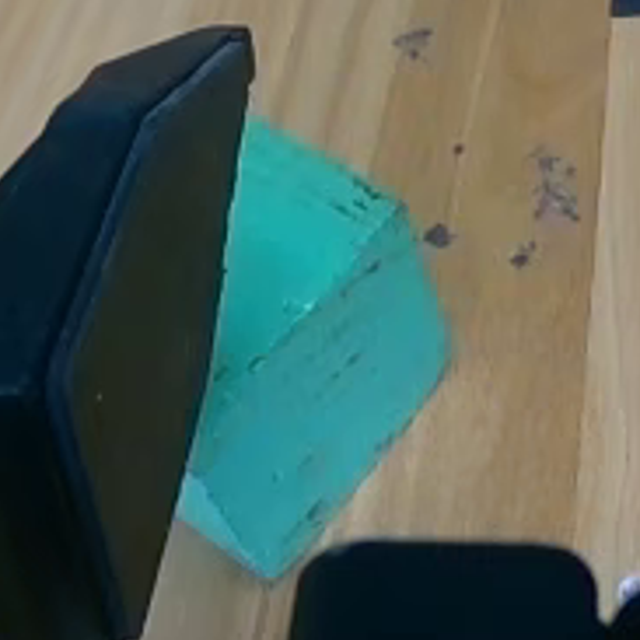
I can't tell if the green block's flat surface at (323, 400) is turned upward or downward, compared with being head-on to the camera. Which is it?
Down.
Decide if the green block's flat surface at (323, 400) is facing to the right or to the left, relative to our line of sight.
Right.
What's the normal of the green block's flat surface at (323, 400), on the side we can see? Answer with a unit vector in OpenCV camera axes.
x=0.73, y=0.45, z=-0.52
